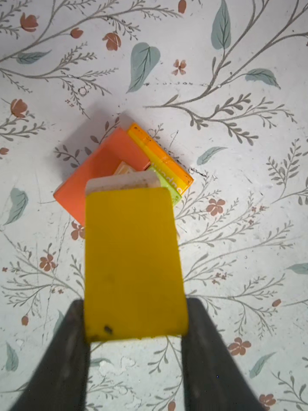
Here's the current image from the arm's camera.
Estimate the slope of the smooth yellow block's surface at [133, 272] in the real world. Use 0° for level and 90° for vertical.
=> 42 deg
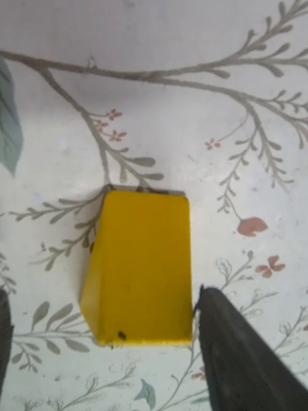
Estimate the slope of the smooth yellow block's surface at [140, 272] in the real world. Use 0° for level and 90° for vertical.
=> 50 deg
